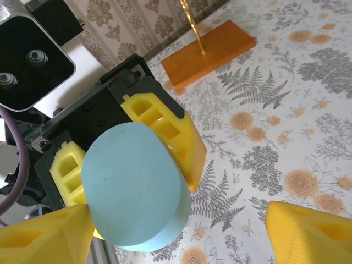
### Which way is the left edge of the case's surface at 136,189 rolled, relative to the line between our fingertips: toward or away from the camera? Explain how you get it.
Normal (right, down, forward): x=-0.25, y=-0.35, z=-0.90
Line between the fingertips: x=1.00, y=-0.02, z=-0.01
Result: Away.

